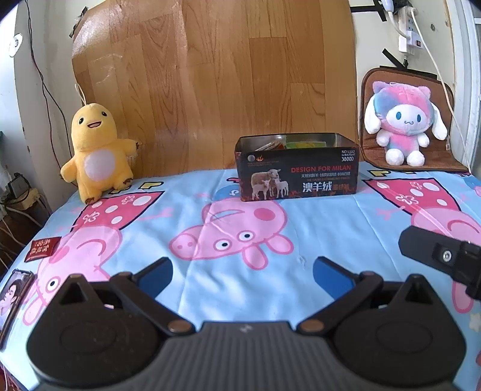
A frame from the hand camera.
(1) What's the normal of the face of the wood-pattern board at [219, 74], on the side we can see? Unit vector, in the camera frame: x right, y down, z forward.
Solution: (-0.03, 0.51, -0.86)
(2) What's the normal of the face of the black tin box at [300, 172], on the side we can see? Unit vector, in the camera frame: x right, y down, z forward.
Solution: (-0.05, 0.43, -0.90)
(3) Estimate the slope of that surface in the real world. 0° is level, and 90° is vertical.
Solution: 87 degrees
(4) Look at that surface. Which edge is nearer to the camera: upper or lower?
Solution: upper
